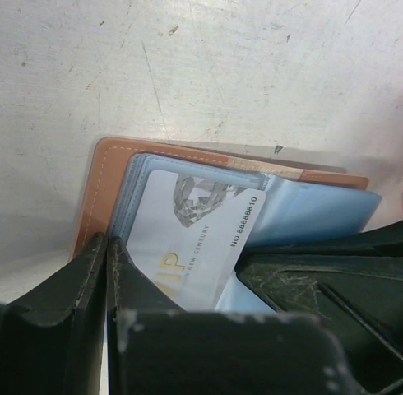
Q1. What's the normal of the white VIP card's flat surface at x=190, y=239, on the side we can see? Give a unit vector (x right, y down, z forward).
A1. [0.40, 0.39, -0.83]

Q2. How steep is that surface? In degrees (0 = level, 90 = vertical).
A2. 15°

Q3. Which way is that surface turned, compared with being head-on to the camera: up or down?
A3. down

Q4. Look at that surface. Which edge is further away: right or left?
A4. right

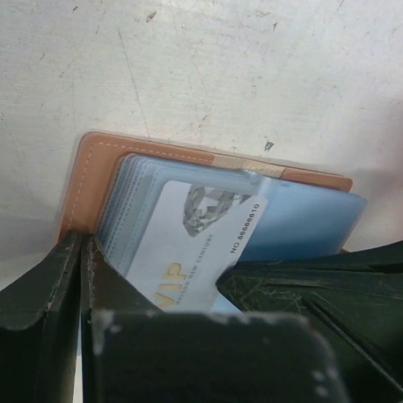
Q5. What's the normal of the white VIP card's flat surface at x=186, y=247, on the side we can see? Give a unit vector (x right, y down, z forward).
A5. [0.50, 0.50, -0.70]

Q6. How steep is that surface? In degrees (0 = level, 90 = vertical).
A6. 6°

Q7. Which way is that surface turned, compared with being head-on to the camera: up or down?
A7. down

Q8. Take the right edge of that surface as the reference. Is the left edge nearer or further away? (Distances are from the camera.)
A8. nearer

